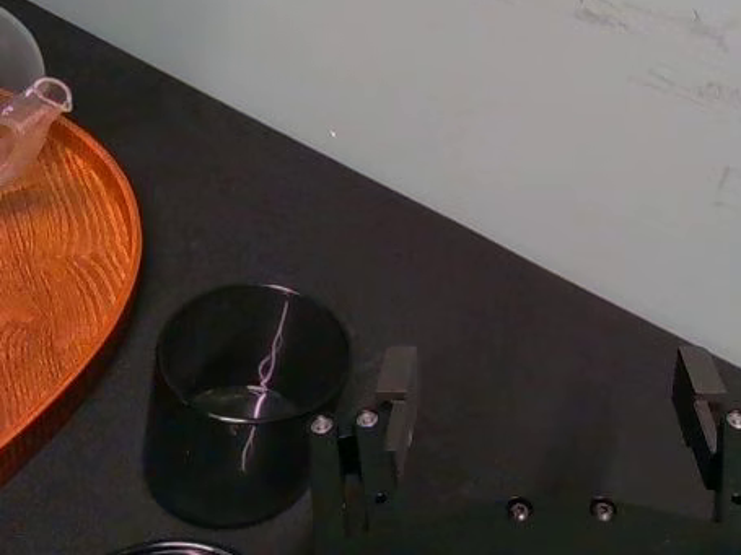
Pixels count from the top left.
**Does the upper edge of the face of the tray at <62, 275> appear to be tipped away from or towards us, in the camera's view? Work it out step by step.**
Normal (right, down, forward): [0.21, -0.75, -0.63]
Result: away

